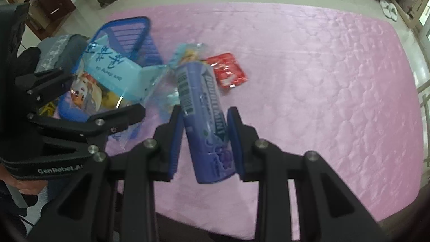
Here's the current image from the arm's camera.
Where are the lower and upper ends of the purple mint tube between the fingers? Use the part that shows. 218,182 and 192,61
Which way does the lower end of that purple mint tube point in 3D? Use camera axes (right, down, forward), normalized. (0.21, 0.97, -0.08)
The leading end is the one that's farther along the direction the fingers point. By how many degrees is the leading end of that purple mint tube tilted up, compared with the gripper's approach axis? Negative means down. 52
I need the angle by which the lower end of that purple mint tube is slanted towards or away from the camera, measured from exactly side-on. 6° towards
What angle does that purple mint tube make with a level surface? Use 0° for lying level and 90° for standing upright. 14°
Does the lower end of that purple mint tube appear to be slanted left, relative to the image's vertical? no
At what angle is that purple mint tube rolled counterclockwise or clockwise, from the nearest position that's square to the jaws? 15° counterclockwise
